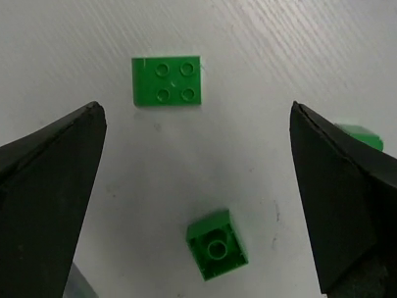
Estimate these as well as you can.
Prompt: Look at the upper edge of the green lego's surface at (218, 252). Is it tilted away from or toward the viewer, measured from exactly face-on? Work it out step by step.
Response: Normal (right, down, forward): [-0.04, 0.21, -0.98]
Result: Toward

